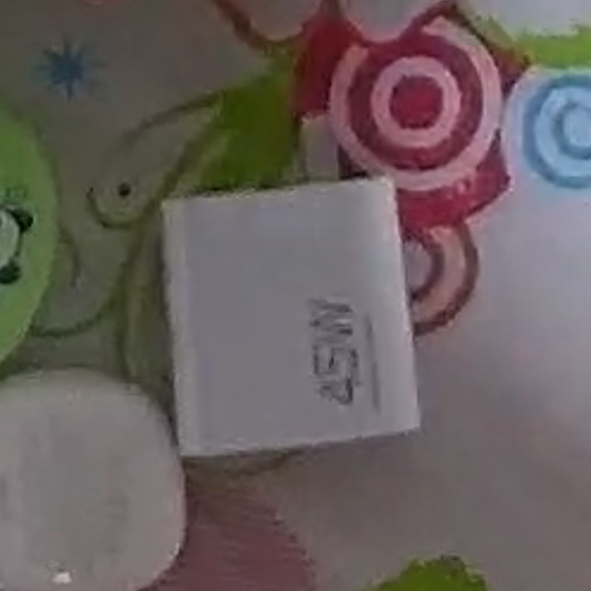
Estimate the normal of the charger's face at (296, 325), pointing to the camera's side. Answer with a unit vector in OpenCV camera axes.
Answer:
(0.05, 0.01, -1.00)
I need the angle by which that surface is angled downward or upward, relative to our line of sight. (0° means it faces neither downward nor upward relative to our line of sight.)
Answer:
2 deg down.
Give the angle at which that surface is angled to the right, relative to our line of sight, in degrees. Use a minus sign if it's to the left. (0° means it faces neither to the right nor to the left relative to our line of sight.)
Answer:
3
